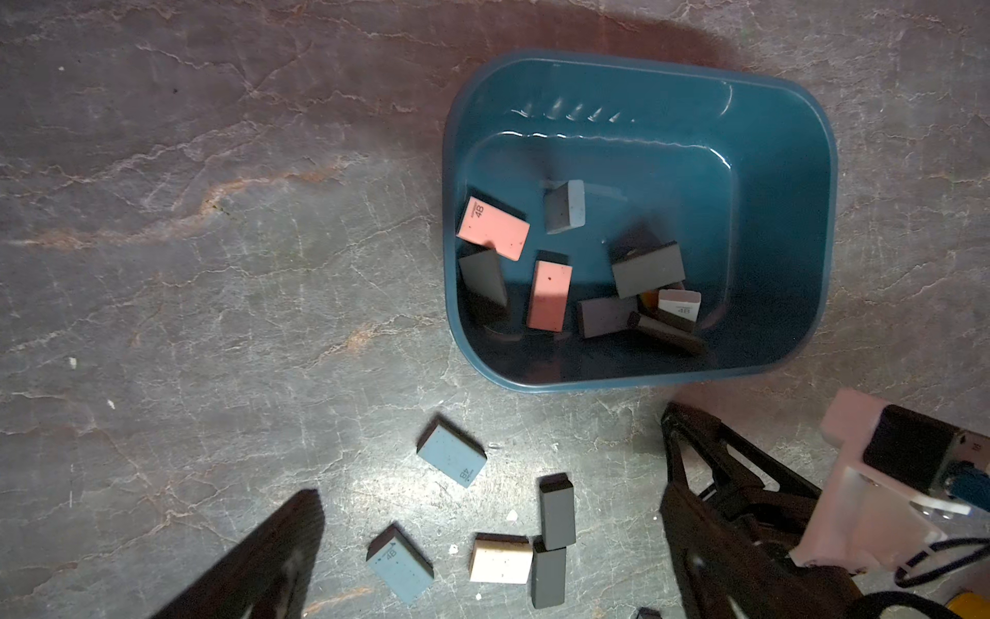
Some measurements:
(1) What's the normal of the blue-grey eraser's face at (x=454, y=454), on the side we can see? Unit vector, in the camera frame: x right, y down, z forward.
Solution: [0.21, 0.10, -0.97]
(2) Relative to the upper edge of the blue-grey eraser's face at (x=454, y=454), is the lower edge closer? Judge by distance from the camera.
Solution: No
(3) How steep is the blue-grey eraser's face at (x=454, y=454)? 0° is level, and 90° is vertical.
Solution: 0 deg
